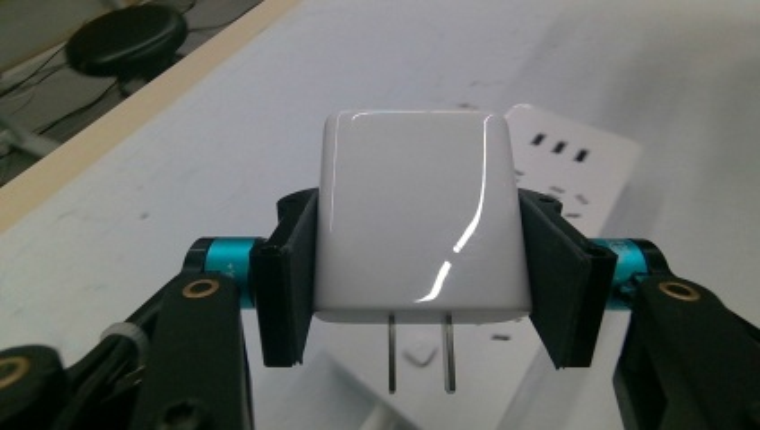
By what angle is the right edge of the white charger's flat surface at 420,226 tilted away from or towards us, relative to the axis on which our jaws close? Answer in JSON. {"direction": "towards", "degrees": 3}
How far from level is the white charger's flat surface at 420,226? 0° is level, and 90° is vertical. 21 deg.
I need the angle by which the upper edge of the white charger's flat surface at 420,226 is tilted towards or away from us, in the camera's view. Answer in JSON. {"direction": "away", "degrees": 16}
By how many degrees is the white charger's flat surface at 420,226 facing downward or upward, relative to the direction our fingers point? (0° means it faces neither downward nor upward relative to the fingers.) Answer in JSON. {"direction": "up", "degrees": 36}
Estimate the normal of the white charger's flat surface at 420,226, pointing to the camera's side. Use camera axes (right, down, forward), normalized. x=-0.05, y=-0.31, z=-0.95
